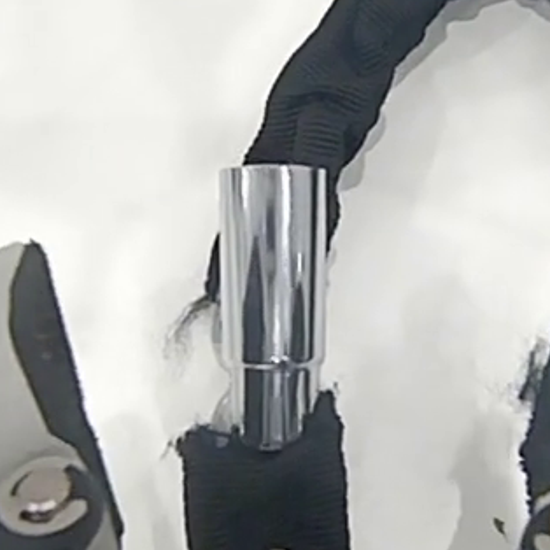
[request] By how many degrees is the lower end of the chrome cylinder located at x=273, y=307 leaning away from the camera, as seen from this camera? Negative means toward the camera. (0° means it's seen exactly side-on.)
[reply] -1
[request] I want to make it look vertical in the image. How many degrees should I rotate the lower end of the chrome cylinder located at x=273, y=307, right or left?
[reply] 0°.
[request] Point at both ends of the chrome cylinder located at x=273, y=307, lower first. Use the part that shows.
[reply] x=272, y=449 and x=274, y=165
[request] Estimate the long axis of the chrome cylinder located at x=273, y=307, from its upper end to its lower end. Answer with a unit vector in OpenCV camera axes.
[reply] (-0.01, 1.00, -0.06)
